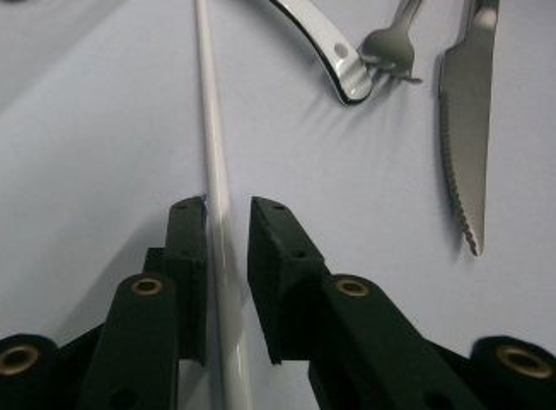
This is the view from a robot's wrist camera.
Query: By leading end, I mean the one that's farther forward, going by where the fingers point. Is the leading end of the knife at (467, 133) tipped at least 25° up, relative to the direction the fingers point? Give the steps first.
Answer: Ends: upper (469, 1); lower (464, 254)
Axis, lower to upper (right, down, forward): x=0.22, y=-0.85, z=0.48
Fingers: x=-0.21, y=-0.30, z=0.93
Result: yes
